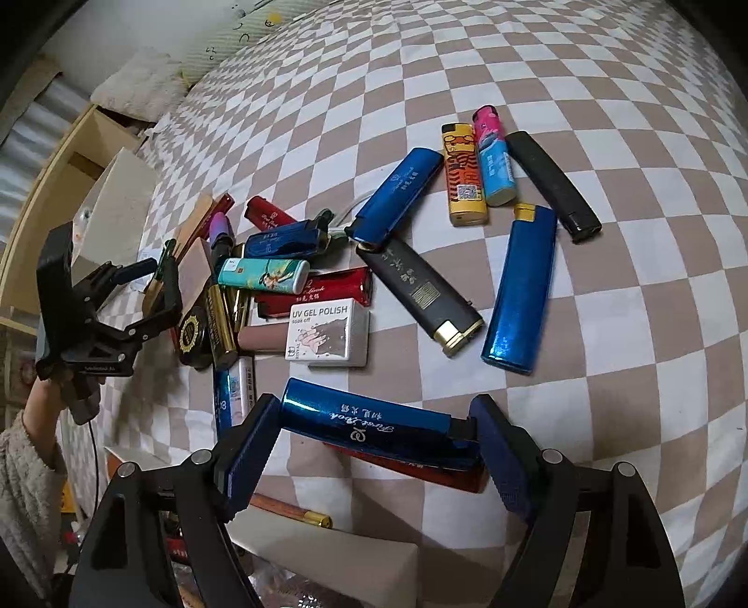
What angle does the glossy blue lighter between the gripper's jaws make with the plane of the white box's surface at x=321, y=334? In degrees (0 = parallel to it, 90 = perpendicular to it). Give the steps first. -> Ends: left x=281, y=400; right x=481, y=448
Axis, right to left (right, down, forward): x=-0.96, y=-0.19, z=0.19
Other normal: x=-0.39, y=-0.30, z=-0.87
Result: 16°
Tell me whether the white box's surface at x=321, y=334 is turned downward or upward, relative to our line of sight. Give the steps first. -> Normal (right, down, forward): x=-0.39, y=-0.30, z=-0.87
Result: Upward
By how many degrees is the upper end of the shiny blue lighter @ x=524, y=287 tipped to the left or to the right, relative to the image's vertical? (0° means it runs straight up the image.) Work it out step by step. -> Ends: upper x=535, y=205; lower x=505, y=369
Result: 10° to the right
